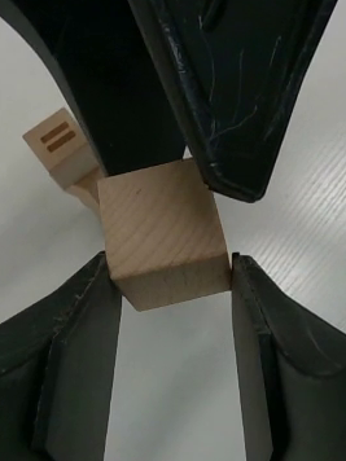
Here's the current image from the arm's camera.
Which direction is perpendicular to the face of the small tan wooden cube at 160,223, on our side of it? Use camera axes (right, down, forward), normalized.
x=-0.16, y=-0.43, z=-0.89

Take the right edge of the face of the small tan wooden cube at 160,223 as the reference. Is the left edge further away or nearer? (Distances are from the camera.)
Further away.

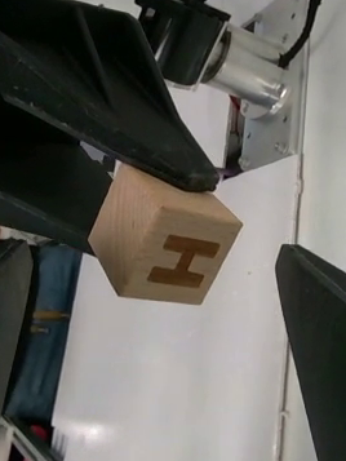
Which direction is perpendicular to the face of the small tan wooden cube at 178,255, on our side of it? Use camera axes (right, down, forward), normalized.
x=0.34, y=0.49, z=-0.80

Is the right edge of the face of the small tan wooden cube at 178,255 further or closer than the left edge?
Further.

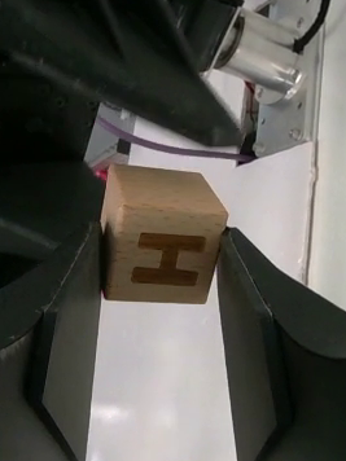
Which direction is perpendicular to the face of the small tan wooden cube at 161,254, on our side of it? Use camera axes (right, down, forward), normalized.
x=0.10, y=0.52, z=-0.85

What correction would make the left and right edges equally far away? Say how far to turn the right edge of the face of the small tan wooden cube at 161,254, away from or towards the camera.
Turn it towards the camera by 5°.

